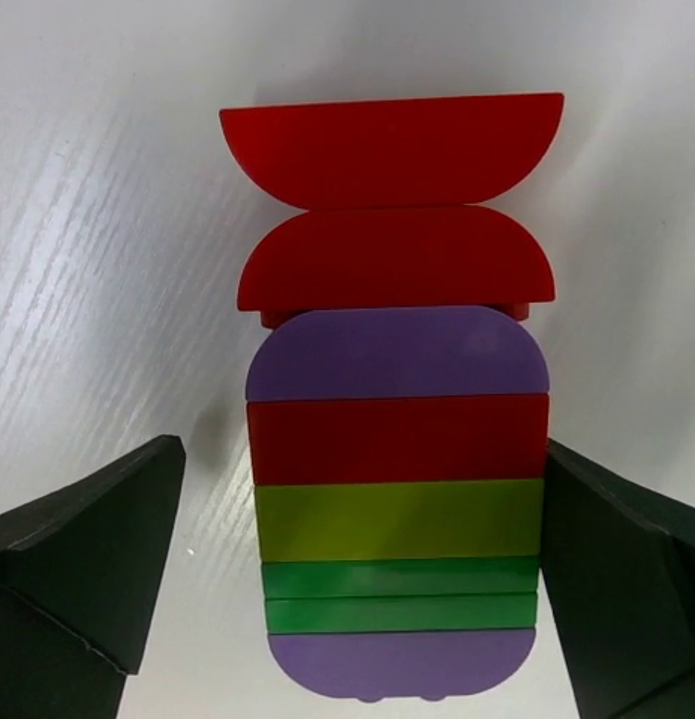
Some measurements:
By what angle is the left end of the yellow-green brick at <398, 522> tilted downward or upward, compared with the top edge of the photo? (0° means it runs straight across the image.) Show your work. Ends: left <254, 522>; right <545, 522>
Result: 0 degrees
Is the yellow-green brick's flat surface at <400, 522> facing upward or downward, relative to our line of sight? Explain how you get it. Normal (right, down, forward): [-0.04, 0.23, -0.97]
Result: downward
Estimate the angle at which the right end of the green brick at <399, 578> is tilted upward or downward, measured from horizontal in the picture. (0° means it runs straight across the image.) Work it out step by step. Ends: right <540, 576>; left <262, 580>
Result: 1 degree upward
